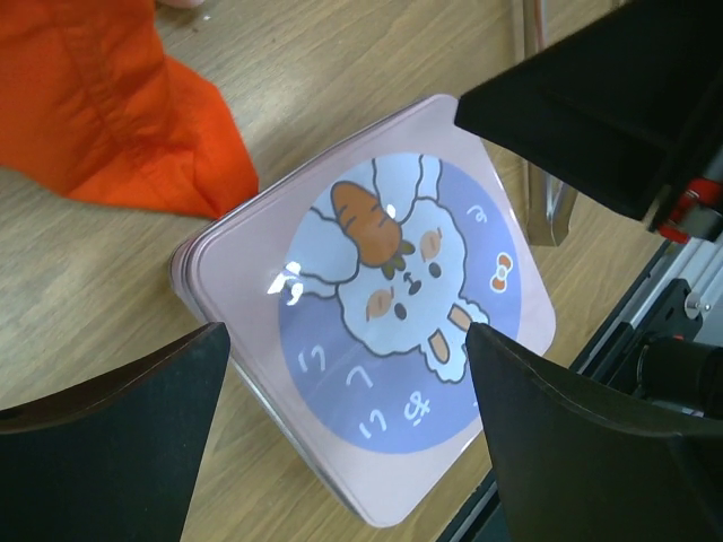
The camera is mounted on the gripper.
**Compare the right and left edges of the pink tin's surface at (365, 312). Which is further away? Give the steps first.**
Normal (right, down, forward): [0.48, 0.06, -0.88]
Result: Right.

